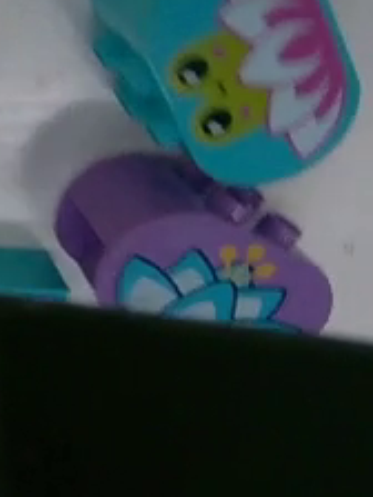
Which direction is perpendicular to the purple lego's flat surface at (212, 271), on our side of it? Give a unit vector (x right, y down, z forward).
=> (0.39, 0.53, -0.75)
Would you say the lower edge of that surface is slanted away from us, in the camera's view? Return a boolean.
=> True
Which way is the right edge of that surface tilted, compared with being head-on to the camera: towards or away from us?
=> Away.
